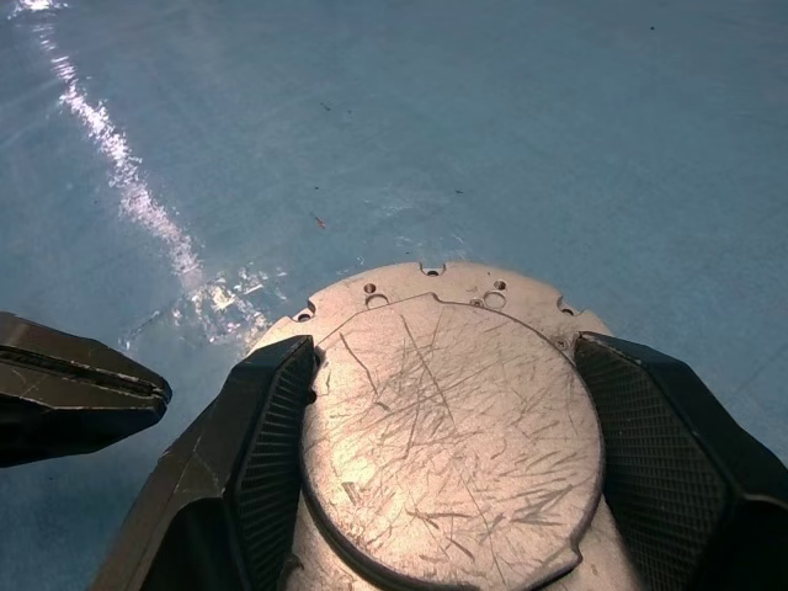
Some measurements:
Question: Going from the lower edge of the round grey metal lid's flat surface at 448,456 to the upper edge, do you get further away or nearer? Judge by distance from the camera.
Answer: Further away.

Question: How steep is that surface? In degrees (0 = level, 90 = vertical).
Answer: 3 deg.

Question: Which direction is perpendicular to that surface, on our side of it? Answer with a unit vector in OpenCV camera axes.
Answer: [-0.07, -0.67, -0.74]

